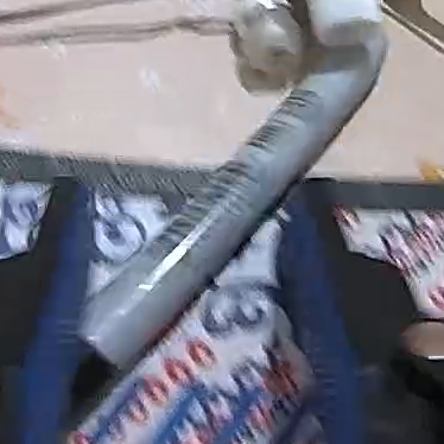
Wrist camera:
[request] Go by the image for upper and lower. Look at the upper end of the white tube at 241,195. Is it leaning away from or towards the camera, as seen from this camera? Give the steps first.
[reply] Ends: upper 380,31; lower 95,352
Axis, lower to upper (right, down, forward): x=0.62, y=-0.70, z=0.35
Result: Away
